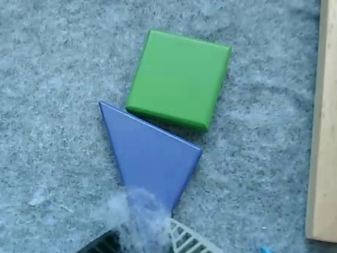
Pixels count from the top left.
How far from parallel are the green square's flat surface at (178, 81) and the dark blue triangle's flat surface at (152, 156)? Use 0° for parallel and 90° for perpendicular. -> 1 degree.
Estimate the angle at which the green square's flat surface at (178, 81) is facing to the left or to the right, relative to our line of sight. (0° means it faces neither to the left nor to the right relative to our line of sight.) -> 2 degrees left.
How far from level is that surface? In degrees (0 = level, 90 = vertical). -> 1 degree.
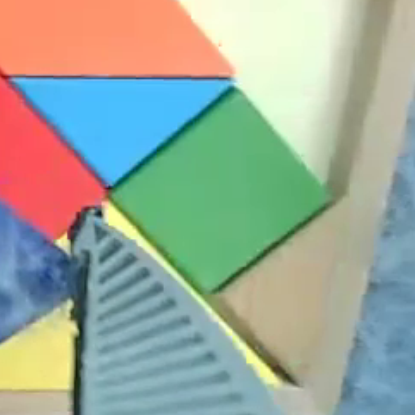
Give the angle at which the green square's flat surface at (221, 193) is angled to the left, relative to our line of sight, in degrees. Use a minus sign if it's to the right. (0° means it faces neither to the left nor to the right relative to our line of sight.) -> -22
